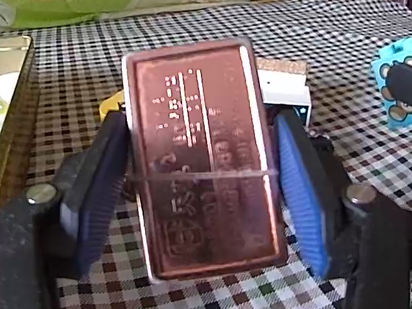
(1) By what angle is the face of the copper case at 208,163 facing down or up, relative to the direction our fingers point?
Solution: Up by 37 degrees.
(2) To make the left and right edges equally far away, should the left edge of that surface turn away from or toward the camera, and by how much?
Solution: Turn it away from the camera by 1 degree.
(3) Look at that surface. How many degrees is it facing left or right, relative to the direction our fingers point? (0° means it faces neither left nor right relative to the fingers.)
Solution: Left by 1 degree.
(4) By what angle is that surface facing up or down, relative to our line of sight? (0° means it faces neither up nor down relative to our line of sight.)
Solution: Up by 1 degree.
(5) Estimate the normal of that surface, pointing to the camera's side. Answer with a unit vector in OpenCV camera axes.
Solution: (0.01, -0.04, -1.00)
